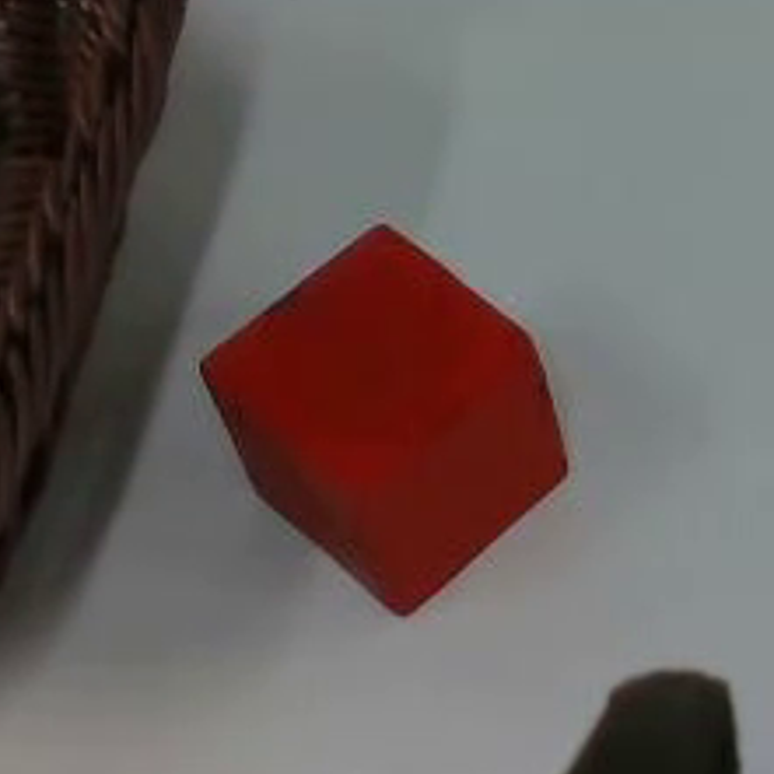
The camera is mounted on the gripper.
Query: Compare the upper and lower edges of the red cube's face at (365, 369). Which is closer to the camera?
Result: Lower.
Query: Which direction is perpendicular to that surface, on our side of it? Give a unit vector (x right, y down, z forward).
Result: x=-0.16, y=-0.54, z=-0.83
